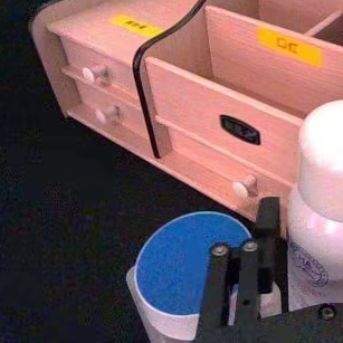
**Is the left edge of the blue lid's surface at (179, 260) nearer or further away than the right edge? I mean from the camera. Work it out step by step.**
Normal (right, down, forward): (-0.19, -0.70, -0.69)
Result: Further away

